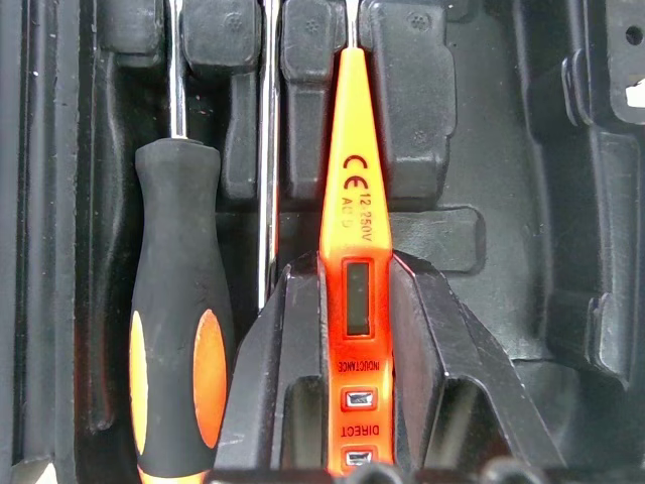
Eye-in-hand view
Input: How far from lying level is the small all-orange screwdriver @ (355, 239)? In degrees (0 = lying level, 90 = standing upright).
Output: 2 deg
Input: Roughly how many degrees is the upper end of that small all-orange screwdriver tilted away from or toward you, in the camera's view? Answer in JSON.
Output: {"direction": "away", "degrees": 5}
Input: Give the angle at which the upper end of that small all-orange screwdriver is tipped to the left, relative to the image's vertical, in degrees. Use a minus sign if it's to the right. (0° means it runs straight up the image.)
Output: 2
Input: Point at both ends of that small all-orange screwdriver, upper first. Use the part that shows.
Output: (347, 0) and (361, 476)
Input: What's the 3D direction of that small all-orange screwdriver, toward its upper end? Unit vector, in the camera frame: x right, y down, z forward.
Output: [-0.02, -1.00, 0.06]
